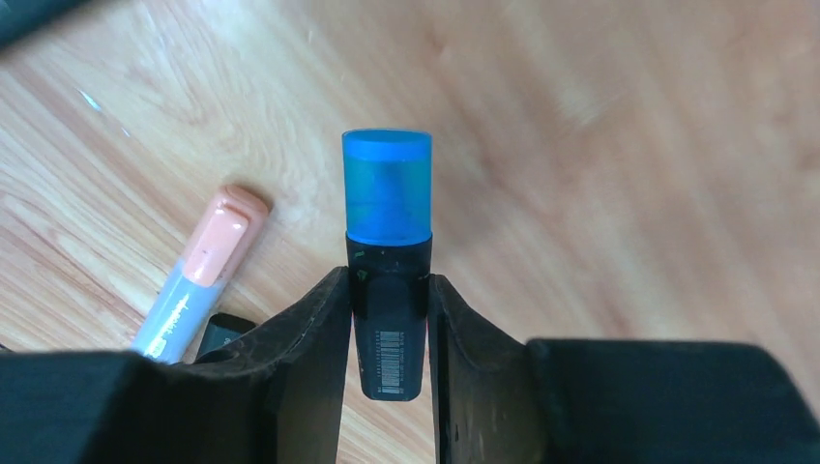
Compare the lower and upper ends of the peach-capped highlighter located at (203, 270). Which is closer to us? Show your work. Ends: lower (152, 359); upper (247, 191)
Axis, upper to lower (right, down, forward): [-0.58, 0.74, 0.34]
Result: the upper end
